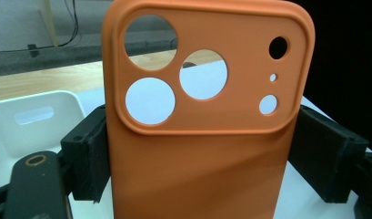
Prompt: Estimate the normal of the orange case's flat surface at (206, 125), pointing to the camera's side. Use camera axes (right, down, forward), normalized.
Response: [0.14, 0.31, -0.94]

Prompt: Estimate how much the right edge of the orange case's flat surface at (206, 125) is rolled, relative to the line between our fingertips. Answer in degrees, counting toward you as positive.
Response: -6

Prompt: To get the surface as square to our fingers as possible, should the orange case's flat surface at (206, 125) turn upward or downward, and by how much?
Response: turn it 1 deg upward

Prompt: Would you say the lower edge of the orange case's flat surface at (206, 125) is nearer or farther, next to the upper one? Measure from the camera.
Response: farther

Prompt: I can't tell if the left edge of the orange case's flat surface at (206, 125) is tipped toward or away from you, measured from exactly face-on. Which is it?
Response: toward me

